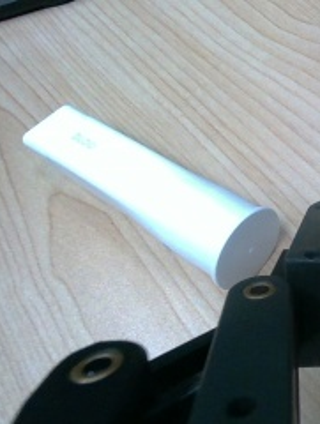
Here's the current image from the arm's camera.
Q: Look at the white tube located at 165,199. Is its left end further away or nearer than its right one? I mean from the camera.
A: Further away
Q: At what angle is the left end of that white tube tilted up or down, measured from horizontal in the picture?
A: Up by 33 deg
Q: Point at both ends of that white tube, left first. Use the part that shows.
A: 41,116 and 263,264
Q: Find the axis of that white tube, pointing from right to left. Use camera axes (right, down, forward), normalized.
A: (-0.58, -0.45, 0.68)
